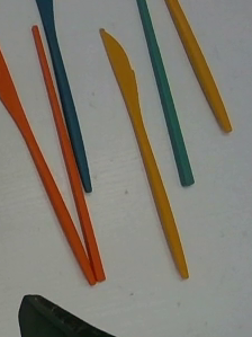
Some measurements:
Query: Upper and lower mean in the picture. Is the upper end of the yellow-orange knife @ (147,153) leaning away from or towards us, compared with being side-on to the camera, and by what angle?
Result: away by 5°
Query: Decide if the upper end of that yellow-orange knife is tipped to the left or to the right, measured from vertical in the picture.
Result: left
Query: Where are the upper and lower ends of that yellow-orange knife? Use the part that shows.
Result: (109,26) and (184,278)
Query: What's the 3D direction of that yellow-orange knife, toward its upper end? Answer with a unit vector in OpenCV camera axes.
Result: x=-0.29, y=-0.95, z=0.07
